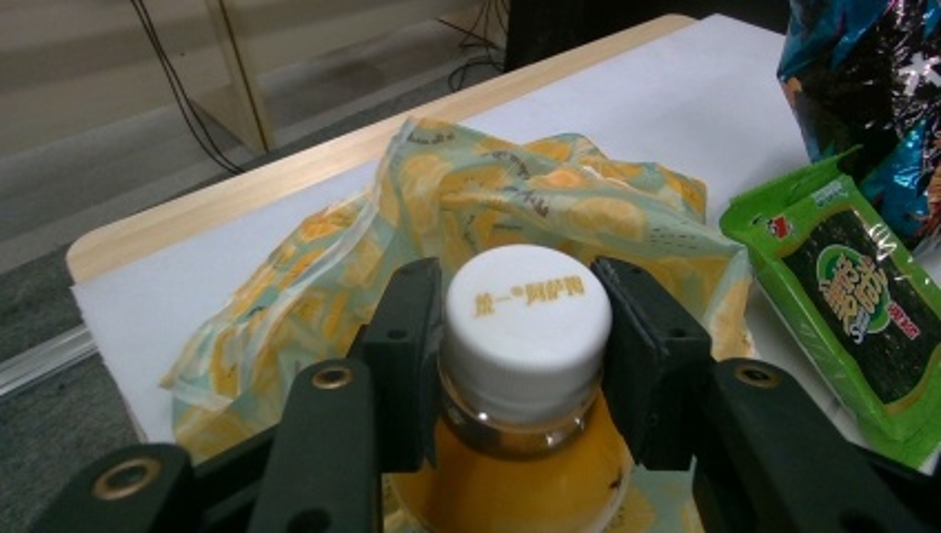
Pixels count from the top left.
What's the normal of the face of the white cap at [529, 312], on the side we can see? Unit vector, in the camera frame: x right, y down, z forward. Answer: [0.01, -0.69, -0.72]
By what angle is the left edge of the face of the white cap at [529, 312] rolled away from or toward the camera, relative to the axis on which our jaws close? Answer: 1 degree toward
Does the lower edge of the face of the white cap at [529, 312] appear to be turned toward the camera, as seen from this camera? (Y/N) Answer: Y
